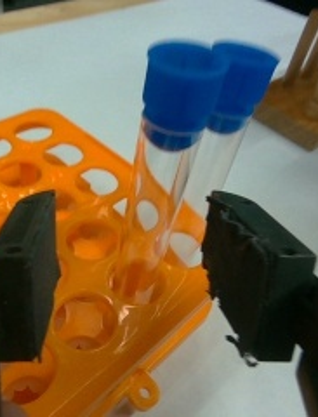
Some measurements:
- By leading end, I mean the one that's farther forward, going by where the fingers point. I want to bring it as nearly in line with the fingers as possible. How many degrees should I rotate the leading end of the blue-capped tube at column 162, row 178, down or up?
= Turn it 62° up
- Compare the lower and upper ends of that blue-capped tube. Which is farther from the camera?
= The lower end
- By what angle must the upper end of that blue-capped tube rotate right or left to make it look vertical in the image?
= Turn it 13° left
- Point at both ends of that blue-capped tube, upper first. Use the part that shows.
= column 193, row 43 and column 133, row 302
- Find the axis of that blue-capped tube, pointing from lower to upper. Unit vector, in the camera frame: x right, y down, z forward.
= (0.17, -0.70, -0.70)
